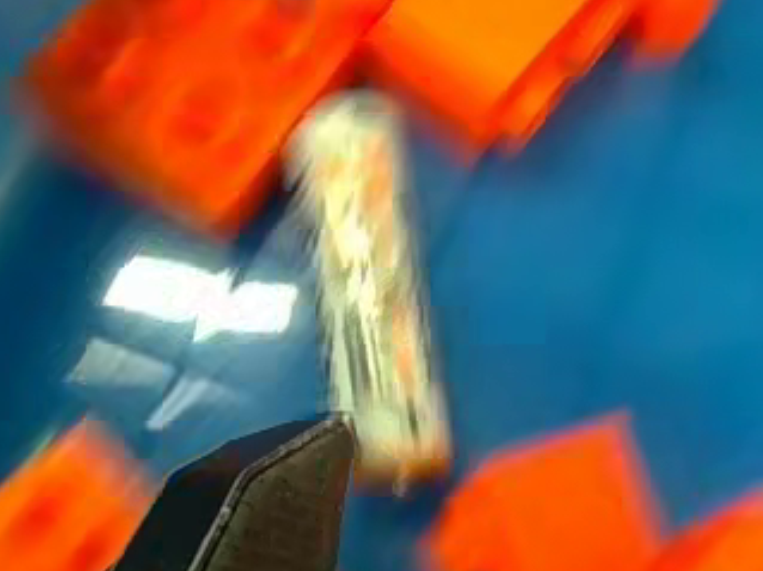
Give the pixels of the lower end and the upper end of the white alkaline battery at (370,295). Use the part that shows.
(408,487) and (331,95)
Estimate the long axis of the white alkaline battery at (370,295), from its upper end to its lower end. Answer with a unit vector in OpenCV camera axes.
[0.18, 0.92, -0.35]
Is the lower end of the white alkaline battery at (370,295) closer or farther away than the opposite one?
closer
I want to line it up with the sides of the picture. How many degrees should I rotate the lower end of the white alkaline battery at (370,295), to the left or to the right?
turn it left by 11°
